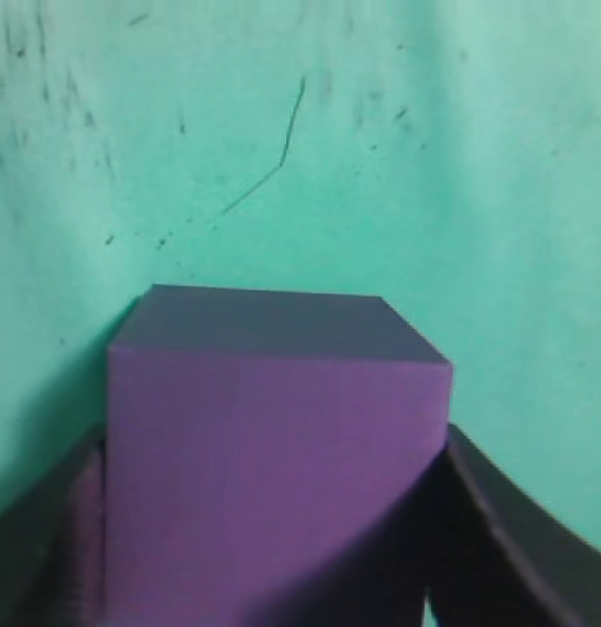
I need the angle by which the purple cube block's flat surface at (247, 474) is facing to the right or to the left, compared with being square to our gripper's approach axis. 2 deg to the right.
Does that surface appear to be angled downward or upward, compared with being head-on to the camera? Downward.
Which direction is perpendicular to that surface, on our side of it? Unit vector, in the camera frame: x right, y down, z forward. [0.10, 0.19, -0.98]
